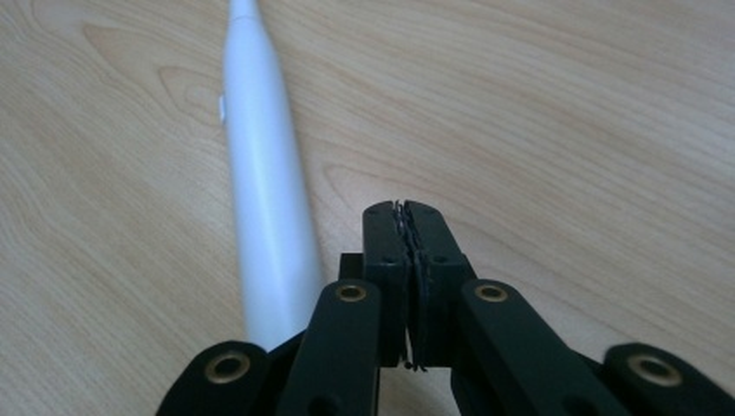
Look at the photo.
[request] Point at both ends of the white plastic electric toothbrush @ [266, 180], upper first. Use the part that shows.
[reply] [241, 0] and [290, 345]
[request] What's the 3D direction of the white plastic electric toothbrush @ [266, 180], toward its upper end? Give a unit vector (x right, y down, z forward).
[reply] x=-0.23, y=-0.90, z=0.38
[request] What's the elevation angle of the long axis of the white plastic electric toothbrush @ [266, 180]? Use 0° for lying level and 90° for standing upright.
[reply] 2 degrees
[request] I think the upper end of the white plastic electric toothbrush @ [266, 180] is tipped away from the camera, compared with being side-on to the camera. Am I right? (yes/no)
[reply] yes
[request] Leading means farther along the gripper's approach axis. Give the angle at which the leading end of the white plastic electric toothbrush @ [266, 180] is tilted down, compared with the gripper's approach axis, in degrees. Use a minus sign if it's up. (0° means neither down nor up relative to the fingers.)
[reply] -49
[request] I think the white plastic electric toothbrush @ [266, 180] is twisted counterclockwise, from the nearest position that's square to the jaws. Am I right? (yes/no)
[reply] yes
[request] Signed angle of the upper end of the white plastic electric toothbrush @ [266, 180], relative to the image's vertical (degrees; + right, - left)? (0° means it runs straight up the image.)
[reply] -8
